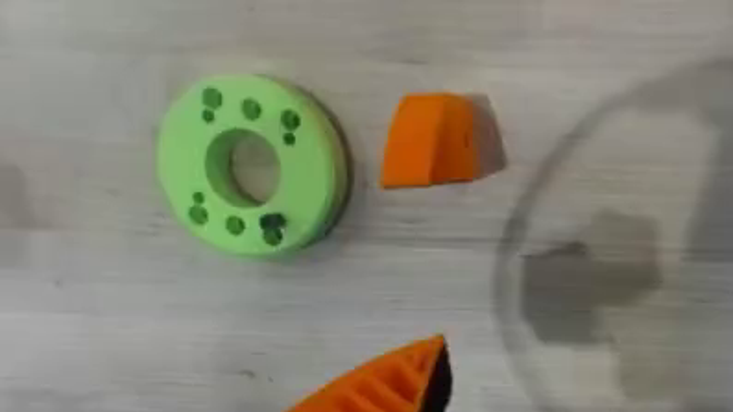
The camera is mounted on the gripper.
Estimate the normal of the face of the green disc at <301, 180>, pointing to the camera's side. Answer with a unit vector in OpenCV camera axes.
x=-0.37, y=0.07, z=-0.93
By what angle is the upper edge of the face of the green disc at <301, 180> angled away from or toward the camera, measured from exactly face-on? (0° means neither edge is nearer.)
3 deg toward the camera
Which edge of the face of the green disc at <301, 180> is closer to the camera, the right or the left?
The right edge
